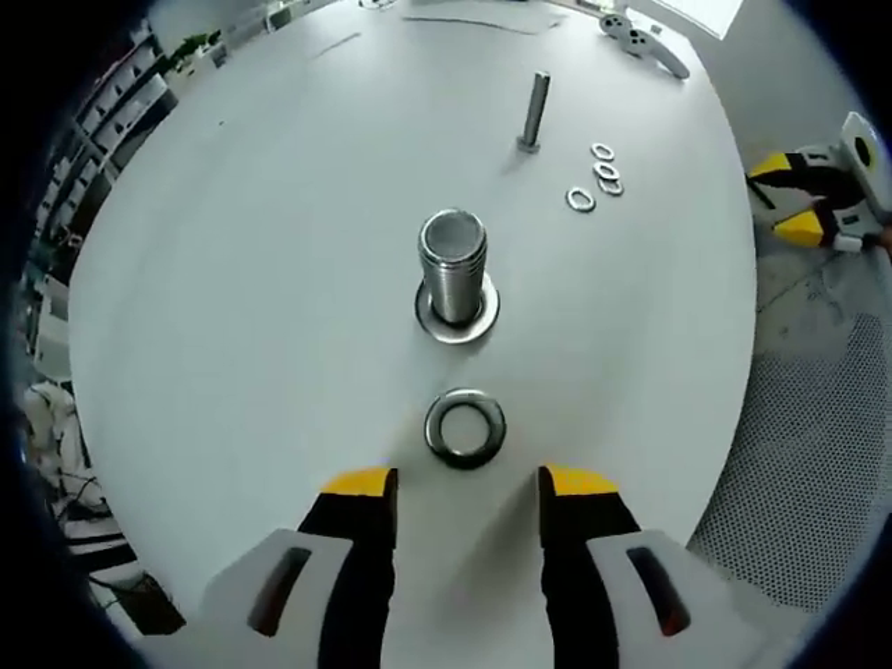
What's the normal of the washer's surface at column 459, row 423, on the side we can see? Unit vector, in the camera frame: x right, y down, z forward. x=-0.04, y=-0.22, z=-0.97
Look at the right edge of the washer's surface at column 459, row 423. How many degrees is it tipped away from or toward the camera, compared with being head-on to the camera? 0 deg
